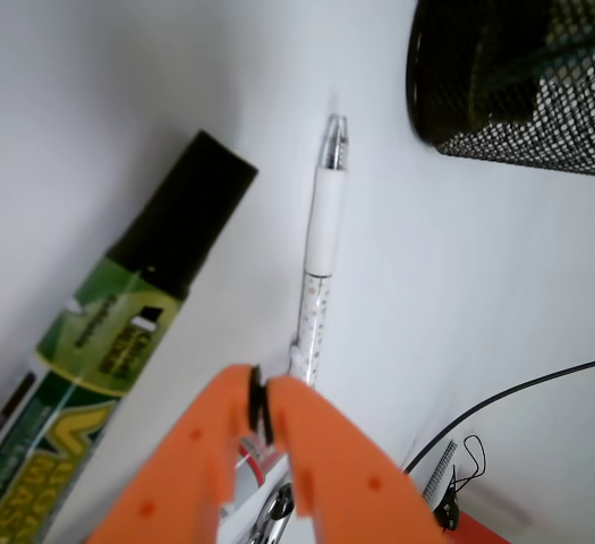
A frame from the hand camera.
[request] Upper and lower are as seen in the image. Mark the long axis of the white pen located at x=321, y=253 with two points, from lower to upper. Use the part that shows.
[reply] x=303, y=384 and x=340, y=115
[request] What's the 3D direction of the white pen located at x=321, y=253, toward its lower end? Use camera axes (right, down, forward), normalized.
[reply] (-0.10, 0.92, 0.38)
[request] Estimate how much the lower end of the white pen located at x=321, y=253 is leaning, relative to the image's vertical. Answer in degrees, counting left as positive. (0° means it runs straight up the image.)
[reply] 8
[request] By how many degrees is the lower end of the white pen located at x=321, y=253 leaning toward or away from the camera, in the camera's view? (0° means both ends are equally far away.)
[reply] 22 degrees away
